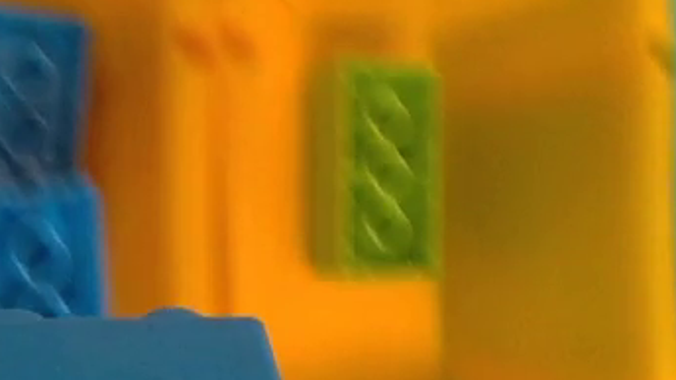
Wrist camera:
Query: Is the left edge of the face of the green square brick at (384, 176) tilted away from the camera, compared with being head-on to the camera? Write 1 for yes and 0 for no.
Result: 0
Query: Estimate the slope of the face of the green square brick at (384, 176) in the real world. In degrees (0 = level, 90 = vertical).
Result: 6 degrees
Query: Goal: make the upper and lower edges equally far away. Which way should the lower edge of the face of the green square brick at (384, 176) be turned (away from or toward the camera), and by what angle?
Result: turn it away from the camera by 4 degrees
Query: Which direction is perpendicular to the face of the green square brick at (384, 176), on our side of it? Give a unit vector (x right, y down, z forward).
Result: x=0.44, y=-0.04, z=-0.90
